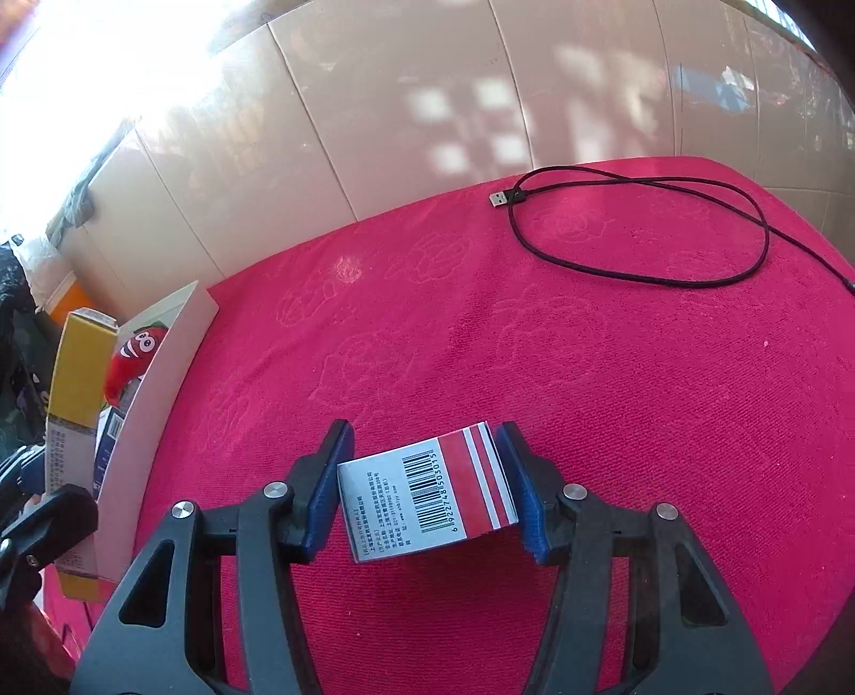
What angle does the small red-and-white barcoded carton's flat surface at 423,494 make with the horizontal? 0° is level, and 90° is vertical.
7°
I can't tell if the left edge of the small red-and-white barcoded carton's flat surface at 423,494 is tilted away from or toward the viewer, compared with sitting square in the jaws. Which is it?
Away from the viewer
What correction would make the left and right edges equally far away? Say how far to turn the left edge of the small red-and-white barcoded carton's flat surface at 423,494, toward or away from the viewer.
Turn it toward the viewer by 12°
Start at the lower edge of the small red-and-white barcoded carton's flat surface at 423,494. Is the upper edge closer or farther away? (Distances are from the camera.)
Farther away
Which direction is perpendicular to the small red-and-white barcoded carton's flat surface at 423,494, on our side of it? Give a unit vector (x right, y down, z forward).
[-0.20, -0.59, -0.78]
